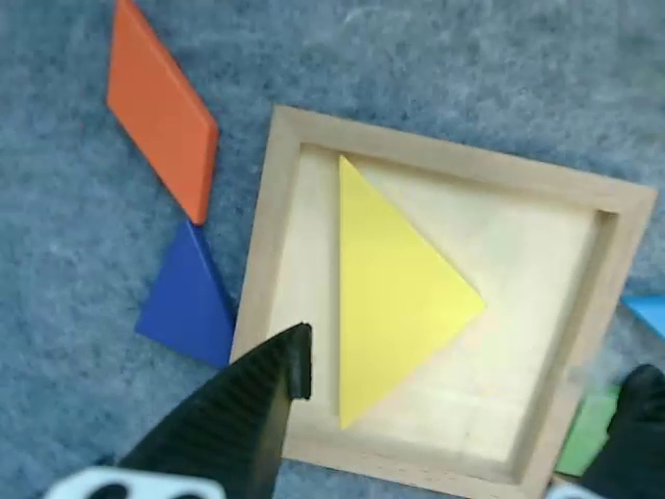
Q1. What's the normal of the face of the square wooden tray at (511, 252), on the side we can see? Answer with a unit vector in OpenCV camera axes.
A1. [-0.16, 0.24, -0.96]

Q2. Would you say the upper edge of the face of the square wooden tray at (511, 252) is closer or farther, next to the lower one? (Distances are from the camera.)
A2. Closer.

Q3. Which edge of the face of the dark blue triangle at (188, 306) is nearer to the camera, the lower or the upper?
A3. Upper.

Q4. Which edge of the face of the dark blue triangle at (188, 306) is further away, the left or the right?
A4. Left.

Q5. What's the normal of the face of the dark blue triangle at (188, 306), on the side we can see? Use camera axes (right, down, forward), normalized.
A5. [-0.11, 0.23, -0.97]

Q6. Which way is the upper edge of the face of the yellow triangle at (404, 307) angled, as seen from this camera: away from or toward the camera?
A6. Toward.

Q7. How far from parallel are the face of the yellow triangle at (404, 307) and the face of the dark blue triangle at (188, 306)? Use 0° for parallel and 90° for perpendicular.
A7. 2 degrees.

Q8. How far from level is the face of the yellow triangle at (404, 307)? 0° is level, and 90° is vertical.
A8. 1 degree.

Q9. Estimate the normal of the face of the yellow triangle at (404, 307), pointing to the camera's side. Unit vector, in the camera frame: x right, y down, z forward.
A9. [-0.13, 0.20, -0.97]

